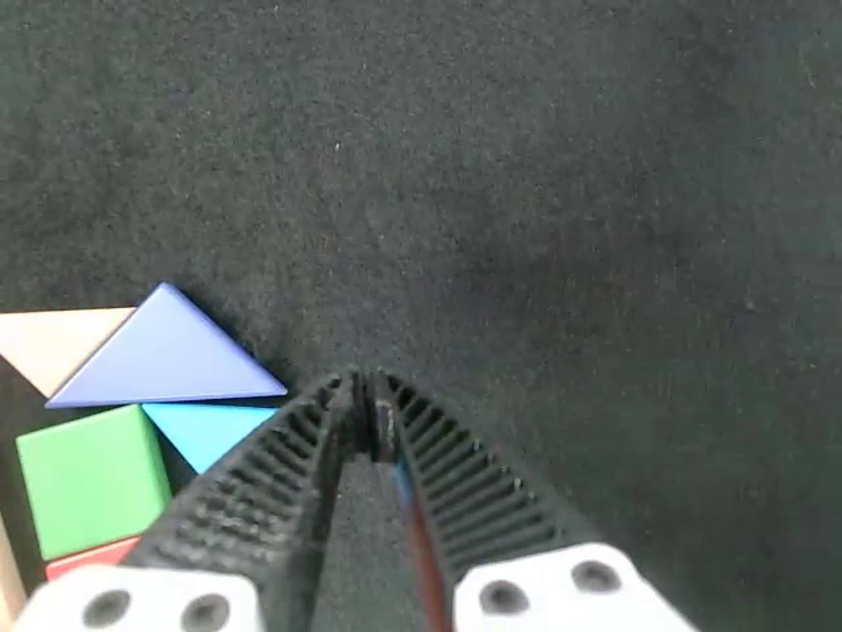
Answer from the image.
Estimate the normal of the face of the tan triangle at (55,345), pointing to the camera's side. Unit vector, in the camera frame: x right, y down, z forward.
x=0.01, y=-0.07, z=-1.00
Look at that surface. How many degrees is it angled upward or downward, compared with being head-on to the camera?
upward by 2 degrees
